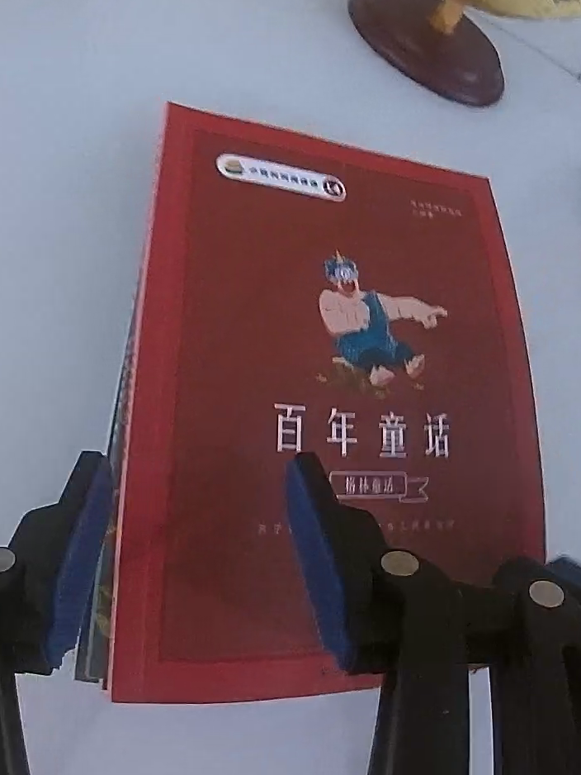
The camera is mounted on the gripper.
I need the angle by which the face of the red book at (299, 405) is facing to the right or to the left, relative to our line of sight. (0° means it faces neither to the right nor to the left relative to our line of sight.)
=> Right by 21 degrees.
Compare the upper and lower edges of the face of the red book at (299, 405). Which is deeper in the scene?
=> Upper.
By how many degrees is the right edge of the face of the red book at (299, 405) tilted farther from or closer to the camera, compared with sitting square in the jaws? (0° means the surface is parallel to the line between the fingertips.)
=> Farther by 8 degrees.
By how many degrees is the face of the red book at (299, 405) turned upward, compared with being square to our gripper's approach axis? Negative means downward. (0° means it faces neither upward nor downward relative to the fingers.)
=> 37
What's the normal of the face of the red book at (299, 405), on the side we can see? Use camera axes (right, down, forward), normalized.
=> (0.33, -0.26, -0.91)
